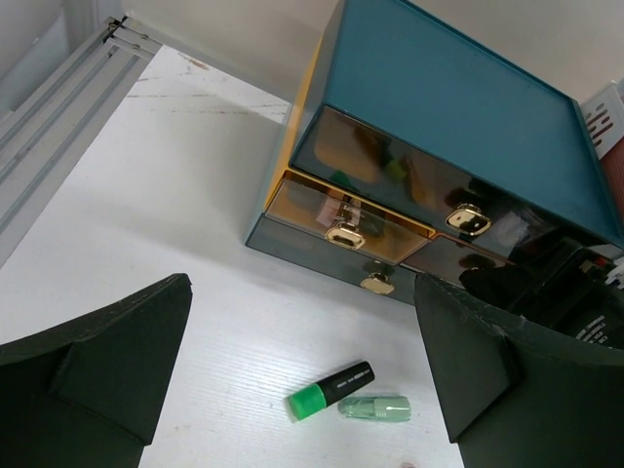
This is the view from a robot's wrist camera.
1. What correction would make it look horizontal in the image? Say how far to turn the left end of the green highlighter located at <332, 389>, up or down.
turn it up by 27 degrees
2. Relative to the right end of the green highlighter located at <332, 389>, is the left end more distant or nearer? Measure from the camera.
nearer
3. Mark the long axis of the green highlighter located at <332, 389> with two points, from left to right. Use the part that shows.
<291, 409> and <372, 369>
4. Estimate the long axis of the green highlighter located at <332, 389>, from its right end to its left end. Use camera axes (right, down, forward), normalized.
x=-0.82, y=0.17, z=-0.55
